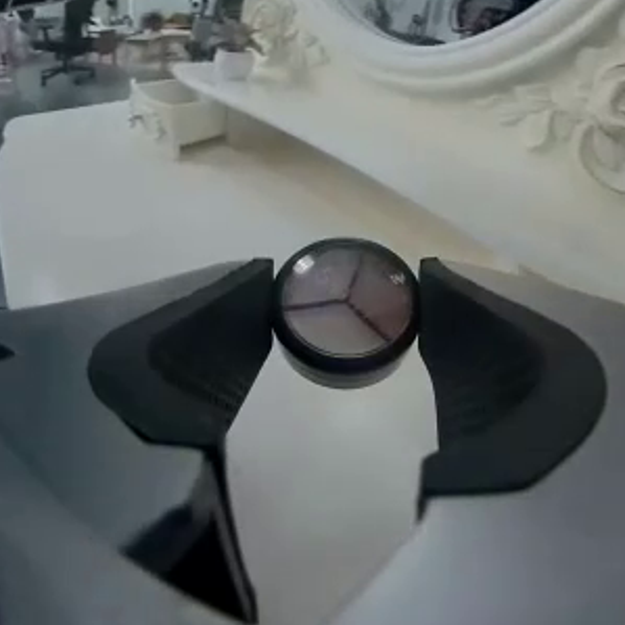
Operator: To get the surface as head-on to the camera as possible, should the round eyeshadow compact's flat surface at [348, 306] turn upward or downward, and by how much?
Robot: Turn it upward by 6 deg
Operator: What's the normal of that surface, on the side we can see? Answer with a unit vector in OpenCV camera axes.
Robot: x=-0.12, y=0.11, z=-0.99
